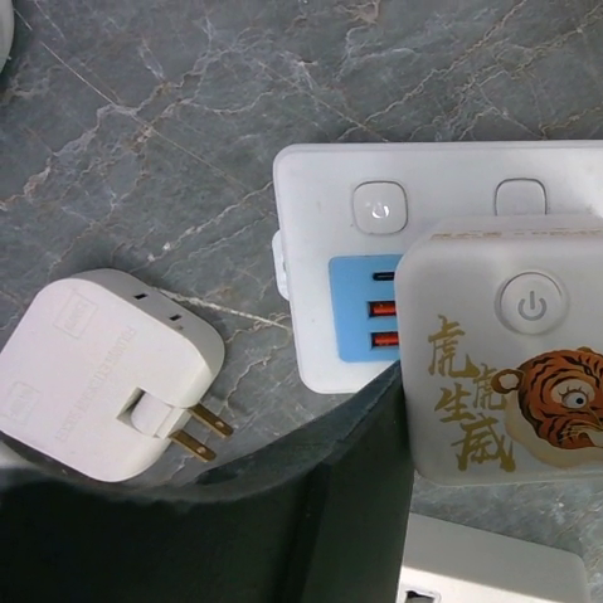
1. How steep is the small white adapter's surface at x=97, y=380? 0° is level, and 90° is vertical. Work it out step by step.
Normal (right, down, forward): [-0.29, 0.27, -0.92]
Up: [-0.31, 0.25, -0.92]
Result: 1°
